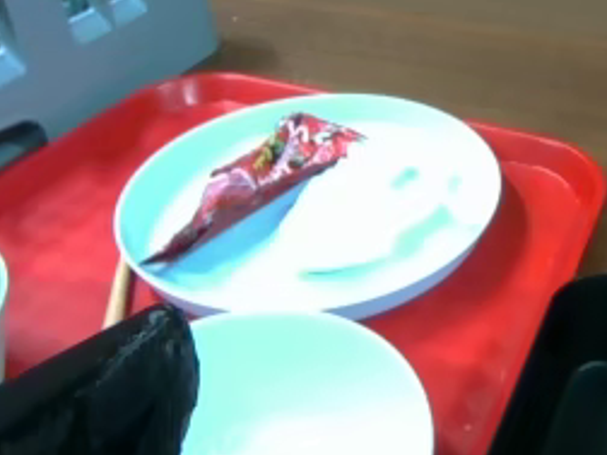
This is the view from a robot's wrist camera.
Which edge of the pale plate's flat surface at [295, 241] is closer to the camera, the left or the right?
The right edge
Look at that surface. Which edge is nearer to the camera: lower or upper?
The lower edge
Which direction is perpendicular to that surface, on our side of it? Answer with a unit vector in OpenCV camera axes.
[-0.13, -0.75, -0.65]
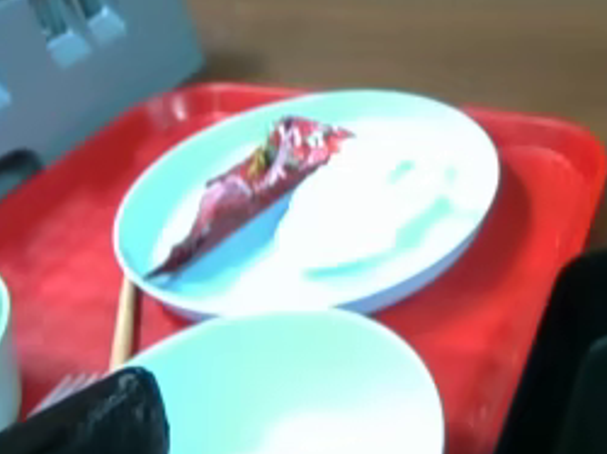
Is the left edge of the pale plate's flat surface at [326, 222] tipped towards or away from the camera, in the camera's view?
Away from the camera
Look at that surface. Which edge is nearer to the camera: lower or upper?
The lower edge
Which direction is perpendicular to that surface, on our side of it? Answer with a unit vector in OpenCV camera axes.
[-0.23, -0.75, -0.62]
